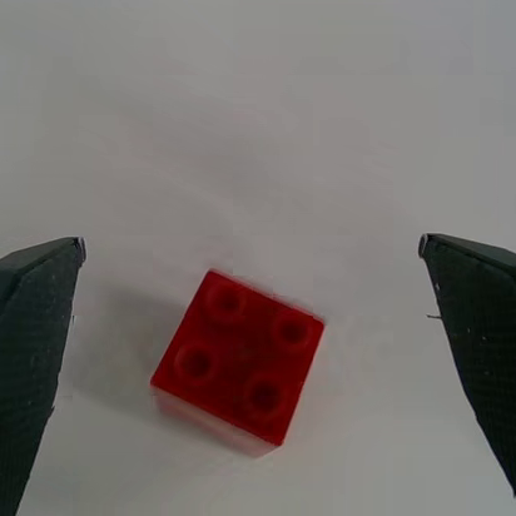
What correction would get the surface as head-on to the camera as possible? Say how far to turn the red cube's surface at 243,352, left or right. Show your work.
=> Normal (right, down, forward): (0.02, -0.37, -0.93)
Result: 0°
